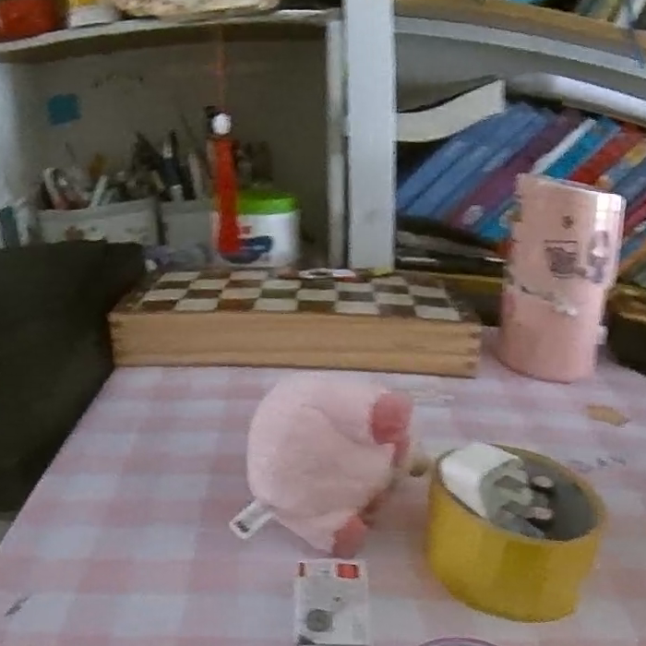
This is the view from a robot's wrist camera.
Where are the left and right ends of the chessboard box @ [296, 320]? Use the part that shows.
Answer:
[110, 319] and [481, 336]
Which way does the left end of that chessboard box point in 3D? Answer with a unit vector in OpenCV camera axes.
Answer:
[-1.00, -0.05, 0.02]
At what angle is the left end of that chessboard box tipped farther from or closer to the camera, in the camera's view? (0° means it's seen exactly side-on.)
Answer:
Farther from the camera by 4 degrees.
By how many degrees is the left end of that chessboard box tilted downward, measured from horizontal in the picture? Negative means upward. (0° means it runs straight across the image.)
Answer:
-3
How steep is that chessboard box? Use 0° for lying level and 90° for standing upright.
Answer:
0 degrees.
